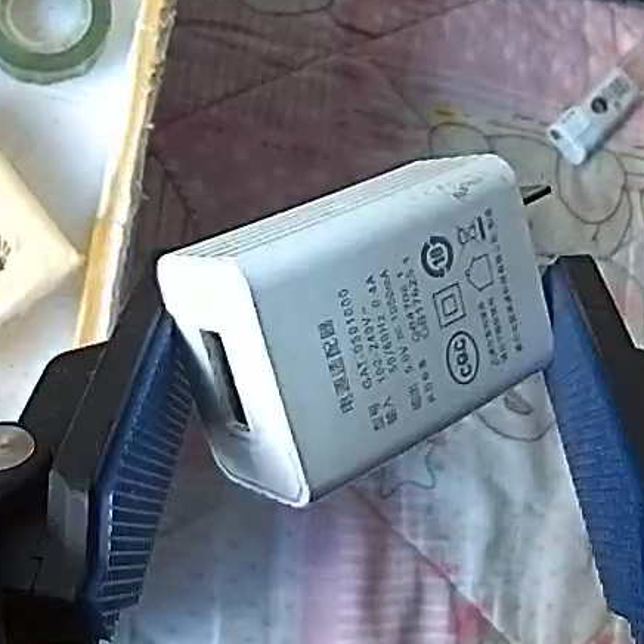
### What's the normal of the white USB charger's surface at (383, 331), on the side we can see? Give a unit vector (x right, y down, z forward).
(0.54, 0.04, -0.84)

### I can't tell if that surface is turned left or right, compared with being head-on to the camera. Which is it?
Right.

